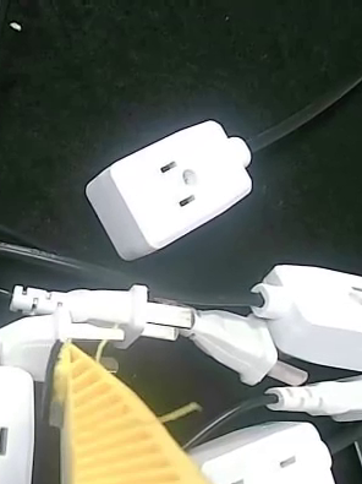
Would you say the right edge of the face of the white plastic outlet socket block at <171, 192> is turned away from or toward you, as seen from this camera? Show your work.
Normal (right, down, forward): (0.58, -0.24, -0.78)
Result: away

